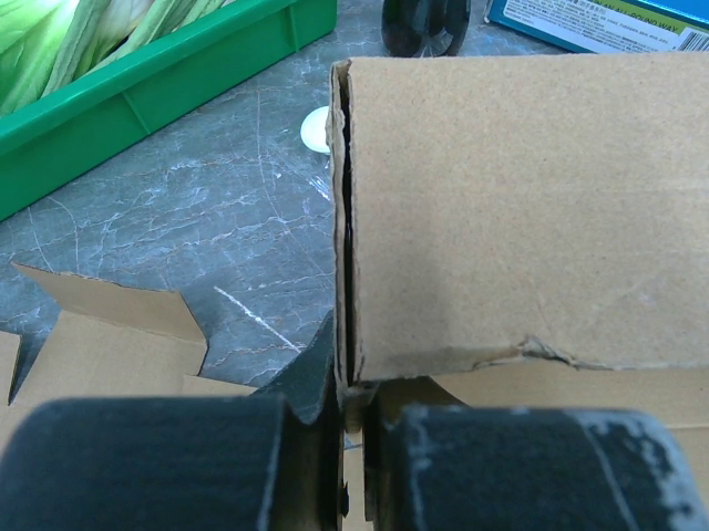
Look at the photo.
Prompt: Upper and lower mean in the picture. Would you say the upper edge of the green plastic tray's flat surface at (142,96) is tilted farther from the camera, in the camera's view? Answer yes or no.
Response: no

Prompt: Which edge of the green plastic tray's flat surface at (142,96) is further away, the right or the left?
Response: right

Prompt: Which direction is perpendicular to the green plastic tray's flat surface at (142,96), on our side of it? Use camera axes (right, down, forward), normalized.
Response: [0.64, 0.74, -0.18]

